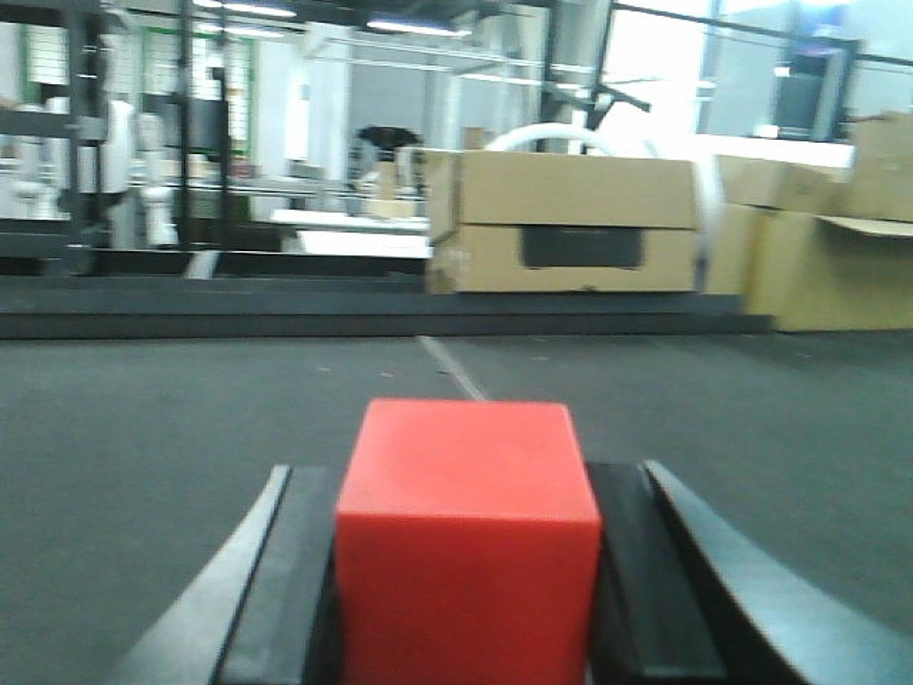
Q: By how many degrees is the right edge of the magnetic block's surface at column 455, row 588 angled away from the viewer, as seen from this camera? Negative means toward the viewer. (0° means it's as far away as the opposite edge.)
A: 0
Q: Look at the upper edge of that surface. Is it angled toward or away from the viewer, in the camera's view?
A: toward
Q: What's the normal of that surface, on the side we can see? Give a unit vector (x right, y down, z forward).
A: [-0.01, 0.35, -0.94]
